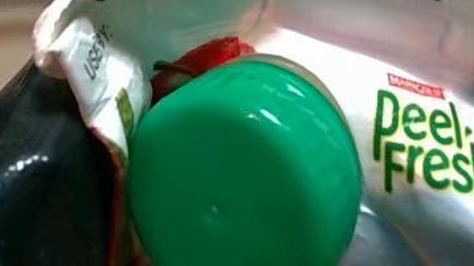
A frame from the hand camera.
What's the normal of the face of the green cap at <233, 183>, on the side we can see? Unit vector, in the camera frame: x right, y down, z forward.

(-0.28, 0.36, -0.89)

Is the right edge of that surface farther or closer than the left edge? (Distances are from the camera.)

closer

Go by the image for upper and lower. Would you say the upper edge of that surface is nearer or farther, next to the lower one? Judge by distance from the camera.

nearer

